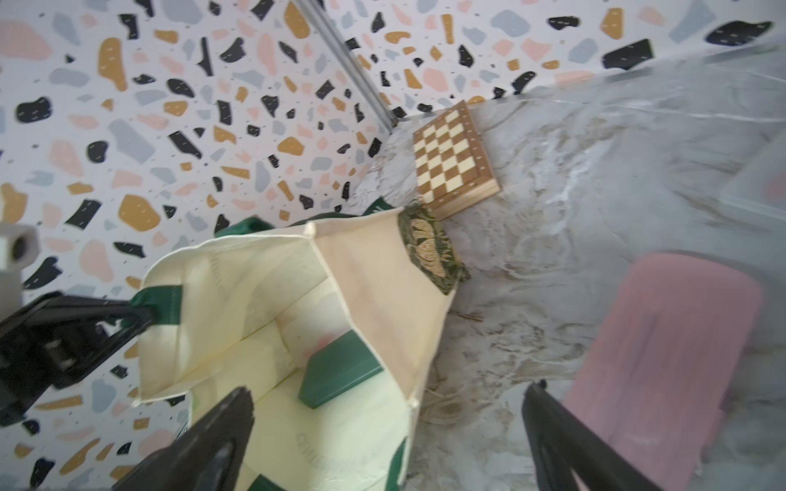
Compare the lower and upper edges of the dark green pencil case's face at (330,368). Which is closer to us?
lower

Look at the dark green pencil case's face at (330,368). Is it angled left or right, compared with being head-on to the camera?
left

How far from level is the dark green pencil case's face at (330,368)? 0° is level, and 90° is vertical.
7°

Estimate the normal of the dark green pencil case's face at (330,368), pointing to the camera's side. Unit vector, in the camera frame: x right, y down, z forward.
[-0.55, -0.63, -0.55]

